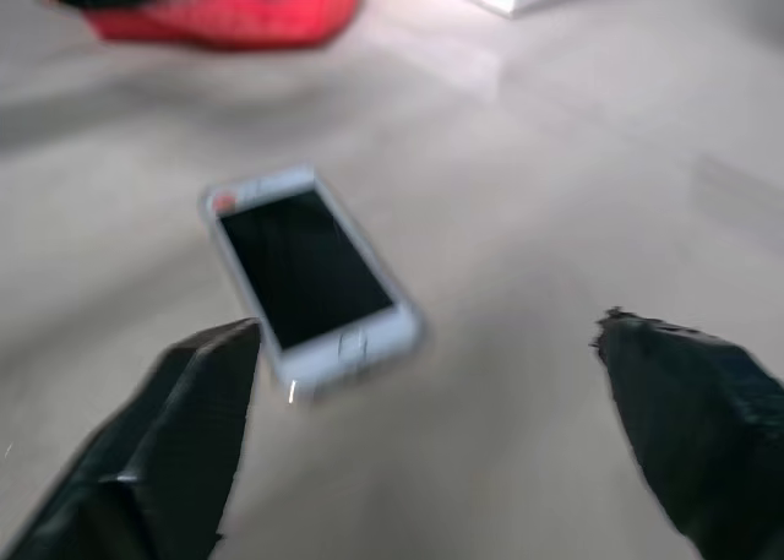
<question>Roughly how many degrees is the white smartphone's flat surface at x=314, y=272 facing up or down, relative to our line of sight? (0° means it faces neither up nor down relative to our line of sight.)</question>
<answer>up by 42 degrees</answer>
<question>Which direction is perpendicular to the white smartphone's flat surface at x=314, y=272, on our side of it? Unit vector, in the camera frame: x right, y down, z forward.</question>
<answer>x=0.07, y=-0.66, z=-0.75</answer>
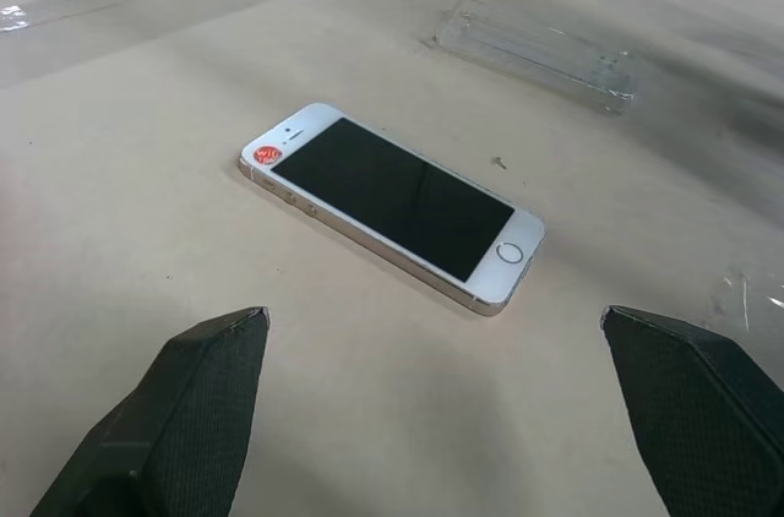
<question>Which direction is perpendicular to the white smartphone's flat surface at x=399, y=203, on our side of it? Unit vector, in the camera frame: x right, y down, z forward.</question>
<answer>x=0.19, y=-0.65, z=-0.74</answer>
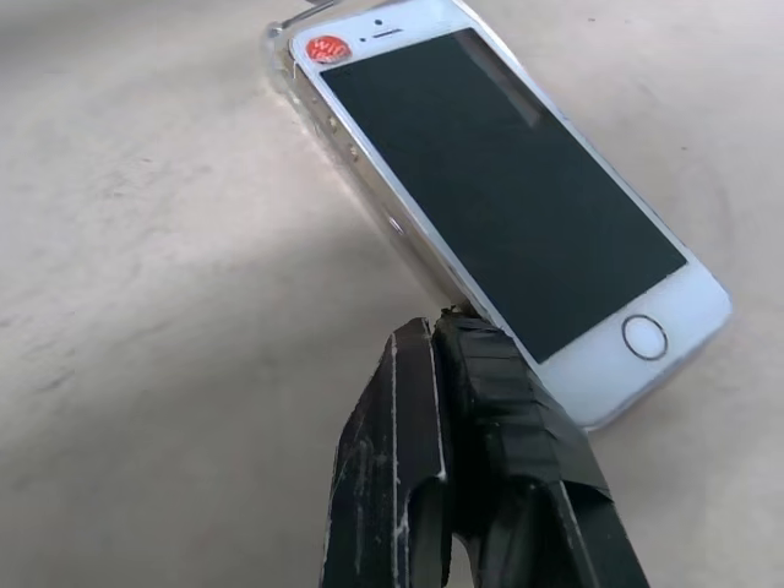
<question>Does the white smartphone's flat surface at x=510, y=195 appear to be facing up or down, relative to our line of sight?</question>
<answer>up</answer>
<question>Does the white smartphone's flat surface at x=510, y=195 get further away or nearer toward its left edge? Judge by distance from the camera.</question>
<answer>nearer</answer>
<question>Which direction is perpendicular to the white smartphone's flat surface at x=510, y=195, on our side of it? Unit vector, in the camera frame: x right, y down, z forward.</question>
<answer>x=0.13, y=-0.37, z=-0.92</answer>
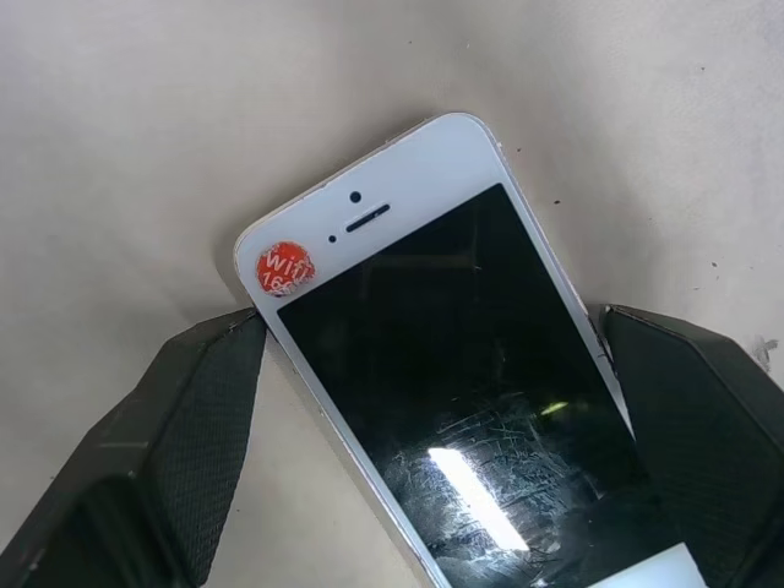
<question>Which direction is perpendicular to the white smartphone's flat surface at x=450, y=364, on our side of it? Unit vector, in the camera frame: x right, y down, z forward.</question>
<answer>x=-0.01, y=0.13, z=-0.99</answer>
